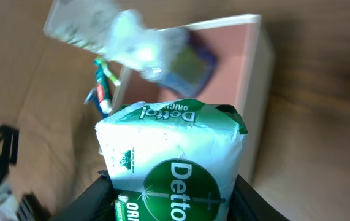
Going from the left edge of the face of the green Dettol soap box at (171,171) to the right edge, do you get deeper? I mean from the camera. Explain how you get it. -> Normal (right, down, forward): x=-0.15, y=0.22, z=-0.96
Result: No.
